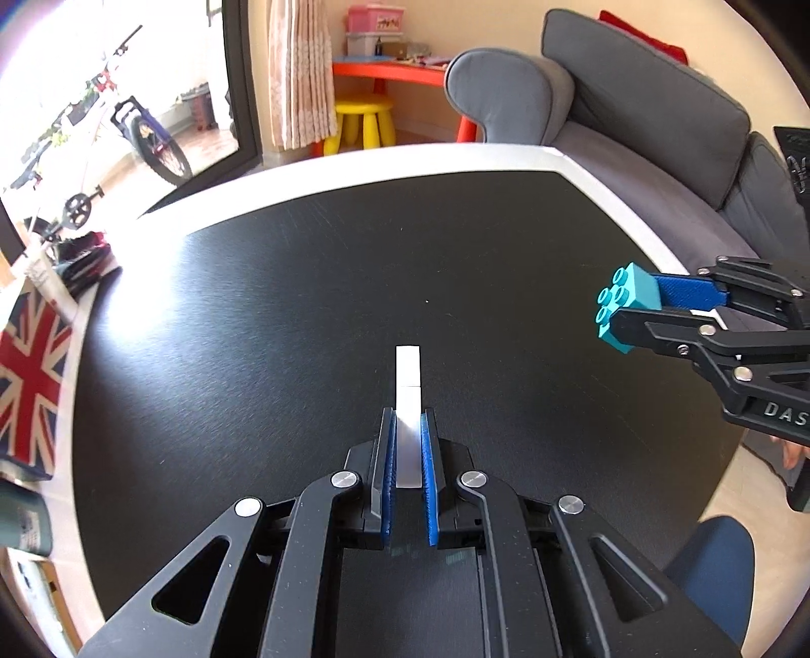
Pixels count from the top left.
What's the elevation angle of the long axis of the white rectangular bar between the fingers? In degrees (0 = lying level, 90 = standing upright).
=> 3°.
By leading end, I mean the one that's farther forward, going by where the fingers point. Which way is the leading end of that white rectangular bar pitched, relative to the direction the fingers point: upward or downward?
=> Upward.
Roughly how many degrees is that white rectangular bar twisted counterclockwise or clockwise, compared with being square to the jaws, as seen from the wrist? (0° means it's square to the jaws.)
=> 0°.
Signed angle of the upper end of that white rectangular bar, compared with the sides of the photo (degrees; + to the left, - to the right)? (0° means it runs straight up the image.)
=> 0
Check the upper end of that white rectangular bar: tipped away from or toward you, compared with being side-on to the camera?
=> Away from me.
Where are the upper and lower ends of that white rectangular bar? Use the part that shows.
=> <408, 345> and <408, 488>
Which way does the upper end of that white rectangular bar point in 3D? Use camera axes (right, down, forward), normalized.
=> x=0.00, y=-0.85, z=0.52
